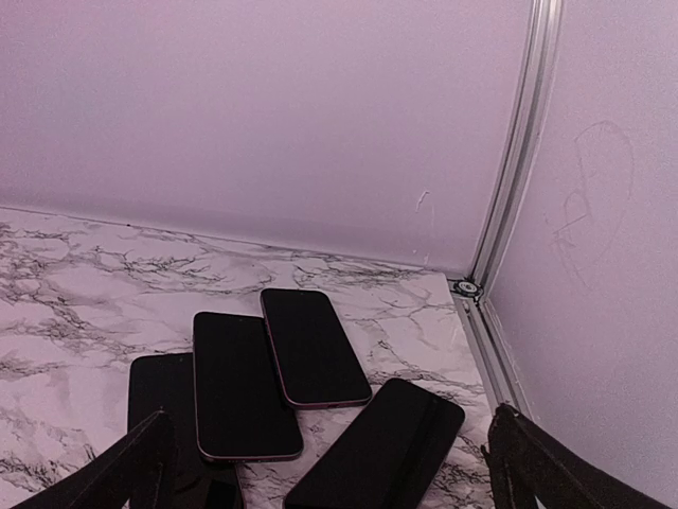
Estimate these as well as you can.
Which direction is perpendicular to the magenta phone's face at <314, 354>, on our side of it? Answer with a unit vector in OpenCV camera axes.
(0.24, -0.87, -0.44)
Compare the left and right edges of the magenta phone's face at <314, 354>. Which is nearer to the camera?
Left
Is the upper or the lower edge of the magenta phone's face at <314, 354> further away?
Upper
